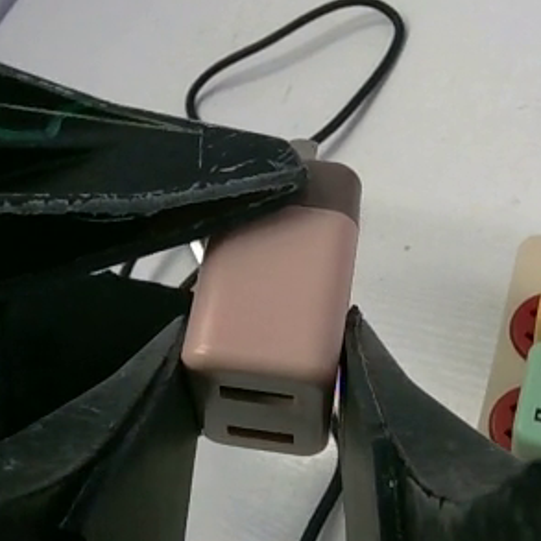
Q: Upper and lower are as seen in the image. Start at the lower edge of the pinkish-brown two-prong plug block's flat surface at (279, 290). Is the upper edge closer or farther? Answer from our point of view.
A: Farther.
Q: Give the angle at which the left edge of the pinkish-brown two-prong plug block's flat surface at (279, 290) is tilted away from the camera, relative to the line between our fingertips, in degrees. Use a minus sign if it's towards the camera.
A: 0
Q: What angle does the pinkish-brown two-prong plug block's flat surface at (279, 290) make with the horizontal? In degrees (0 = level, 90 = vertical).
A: 22 deg.
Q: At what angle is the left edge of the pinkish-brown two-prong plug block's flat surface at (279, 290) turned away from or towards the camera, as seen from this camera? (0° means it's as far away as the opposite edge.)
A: 2 deg away.
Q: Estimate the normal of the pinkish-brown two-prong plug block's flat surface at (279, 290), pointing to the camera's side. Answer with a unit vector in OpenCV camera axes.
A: (-0.04, -0.55, -0.84)
